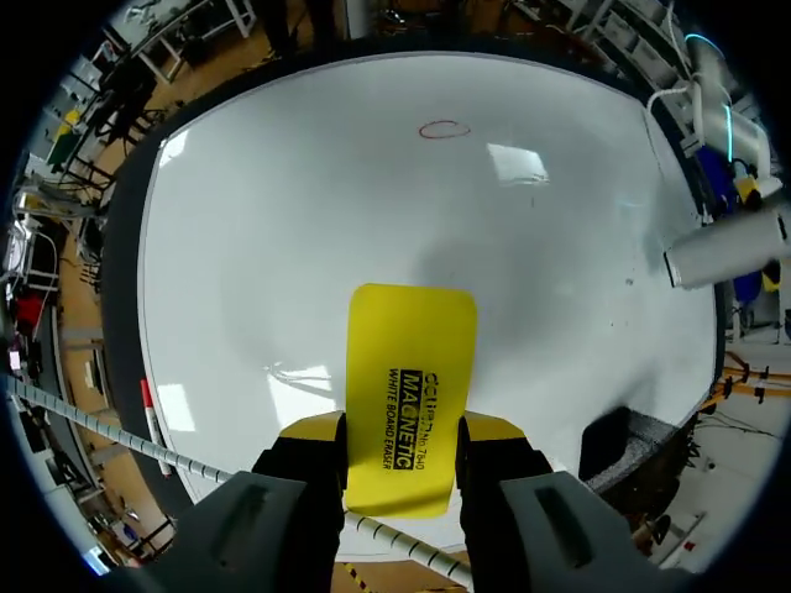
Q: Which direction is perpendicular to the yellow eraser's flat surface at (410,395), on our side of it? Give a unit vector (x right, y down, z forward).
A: x=-0.01, y=-0.05, z=-1.00
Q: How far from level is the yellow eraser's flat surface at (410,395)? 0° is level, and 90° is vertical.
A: 2 degrees.
